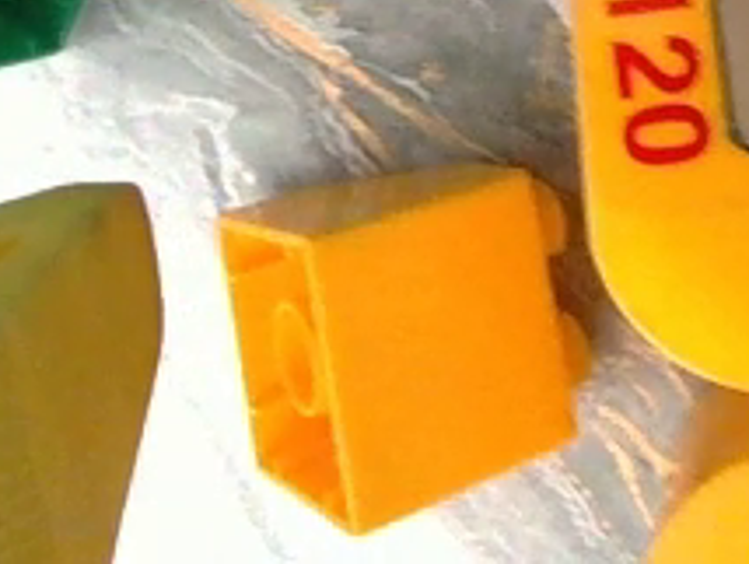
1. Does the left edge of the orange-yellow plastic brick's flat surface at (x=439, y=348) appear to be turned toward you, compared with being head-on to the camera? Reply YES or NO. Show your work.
Normal (right, down, forward): [0.40, 0.11, -0.91]
Result: YES
